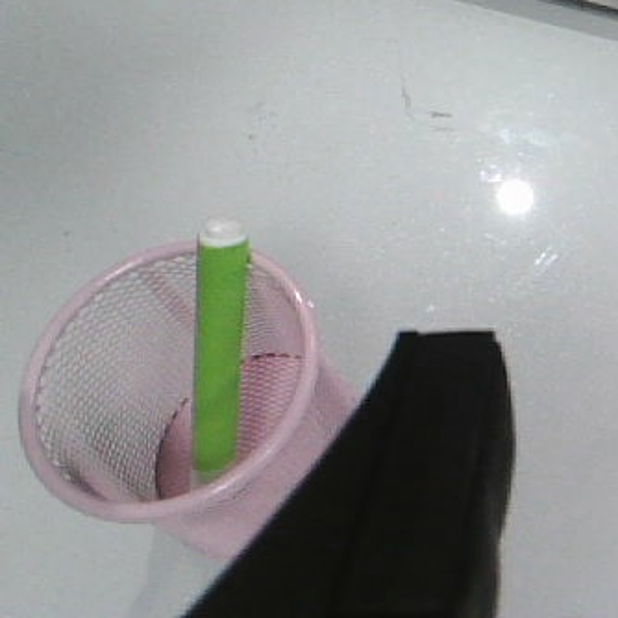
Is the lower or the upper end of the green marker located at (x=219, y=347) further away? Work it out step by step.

Ends: lower (x=211, y=480); upper (x=226, y=221)
Axis, upper to lower (right, down, forward): (-0.05, 0.84, 0.54)
Result: Lower

